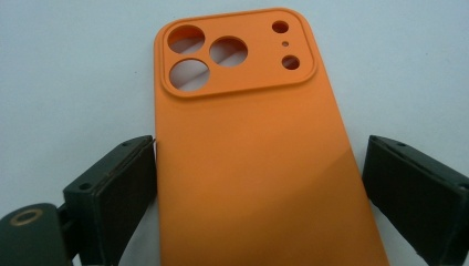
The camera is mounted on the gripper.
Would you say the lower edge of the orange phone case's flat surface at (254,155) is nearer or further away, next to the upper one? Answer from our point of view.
nearer

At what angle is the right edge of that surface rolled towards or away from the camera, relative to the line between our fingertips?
0 degrees

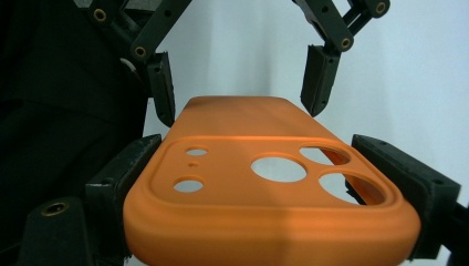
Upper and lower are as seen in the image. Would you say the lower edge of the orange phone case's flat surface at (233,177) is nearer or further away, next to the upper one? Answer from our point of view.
nearer

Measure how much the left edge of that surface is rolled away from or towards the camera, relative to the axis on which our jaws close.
2 degrees towards

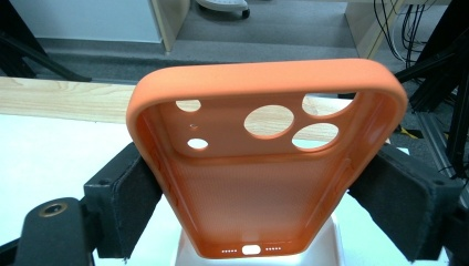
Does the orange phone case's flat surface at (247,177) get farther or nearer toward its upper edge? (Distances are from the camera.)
nearer

